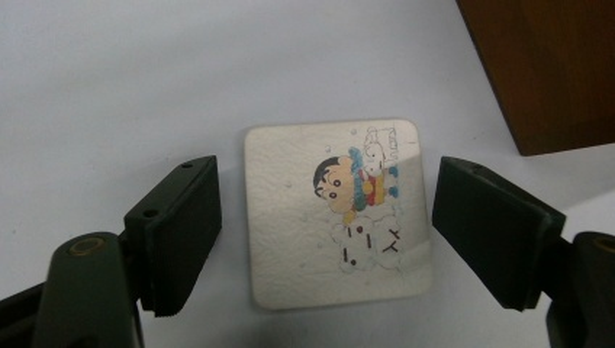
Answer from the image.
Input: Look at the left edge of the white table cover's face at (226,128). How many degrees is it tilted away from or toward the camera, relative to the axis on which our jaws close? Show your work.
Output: Normal (right, down, forward): (0.07, -0.07, -0.99)
Line between the fingertips: (1.00, 0.00, 0.00)
Result: 4 degrees toward
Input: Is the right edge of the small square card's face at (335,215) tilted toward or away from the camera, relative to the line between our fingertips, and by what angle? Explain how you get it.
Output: Normal (right, down, forward): (0.03, -0.05, -1.00)
Line between the fingertips: (1.00, 0.00, 0.00)
Result: 2 degrees away
